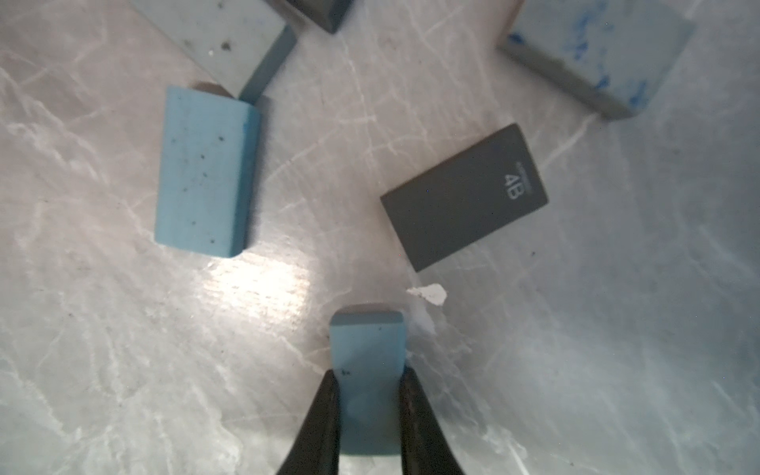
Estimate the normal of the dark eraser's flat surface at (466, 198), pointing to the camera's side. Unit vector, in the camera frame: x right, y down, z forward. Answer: x=0.00, y=0.17, z=-0.98
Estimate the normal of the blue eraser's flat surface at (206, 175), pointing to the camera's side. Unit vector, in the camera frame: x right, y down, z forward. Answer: x=0.02, y=0.17, z=-0.98
